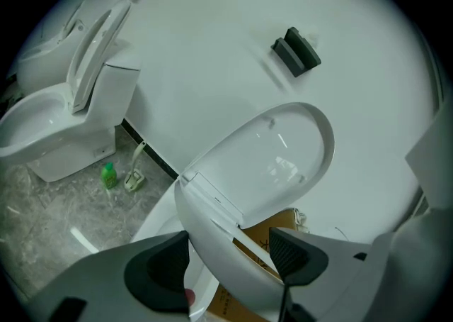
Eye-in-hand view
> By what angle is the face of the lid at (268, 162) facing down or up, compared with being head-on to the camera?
down by 23°
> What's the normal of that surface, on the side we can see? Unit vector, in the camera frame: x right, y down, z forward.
(-0.11, 0.36, -0.93)
